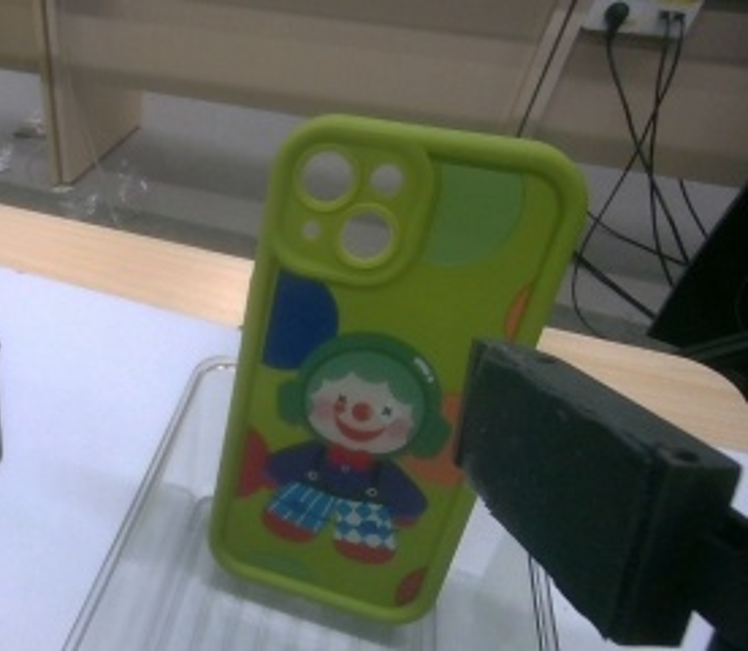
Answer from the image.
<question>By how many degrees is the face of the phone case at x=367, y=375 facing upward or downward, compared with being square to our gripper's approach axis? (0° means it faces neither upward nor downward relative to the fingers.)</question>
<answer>4 degrees downward</answer>
